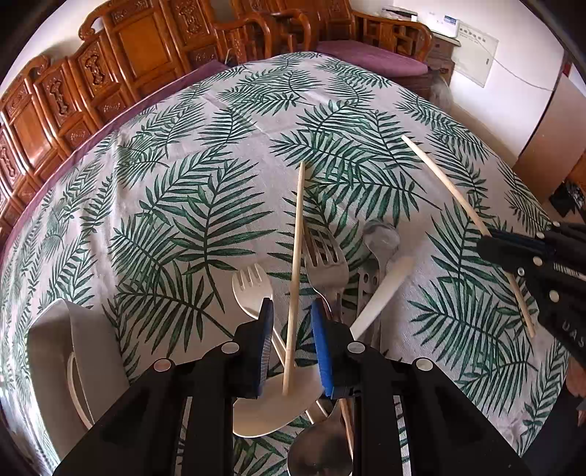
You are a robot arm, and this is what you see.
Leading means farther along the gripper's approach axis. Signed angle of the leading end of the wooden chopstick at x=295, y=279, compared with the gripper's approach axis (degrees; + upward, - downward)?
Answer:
43
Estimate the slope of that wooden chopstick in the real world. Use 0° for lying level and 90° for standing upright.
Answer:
6 degrees
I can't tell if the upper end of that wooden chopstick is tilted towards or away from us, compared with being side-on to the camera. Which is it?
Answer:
away
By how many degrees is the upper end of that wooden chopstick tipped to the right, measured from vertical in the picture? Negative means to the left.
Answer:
4
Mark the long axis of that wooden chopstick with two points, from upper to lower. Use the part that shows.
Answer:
x=302, y=161 and x=287, y=395
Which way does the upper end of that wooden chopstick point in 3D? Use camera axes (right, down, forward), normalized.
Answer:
[0.06, -0.82, 0.57]
